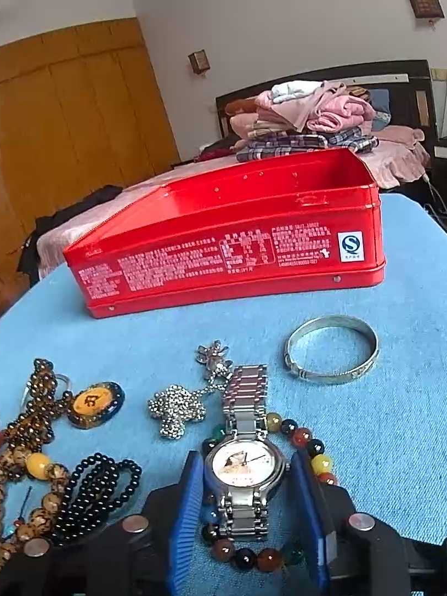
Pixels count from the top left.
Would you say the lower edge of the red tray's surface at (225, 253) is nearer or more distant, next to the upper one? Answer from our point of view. more distant
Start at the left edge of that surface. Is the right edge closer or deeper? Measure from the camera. closer
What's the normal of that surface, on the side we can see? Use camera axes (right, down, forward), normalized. x=-0.25, y=0.51, z=-0.82
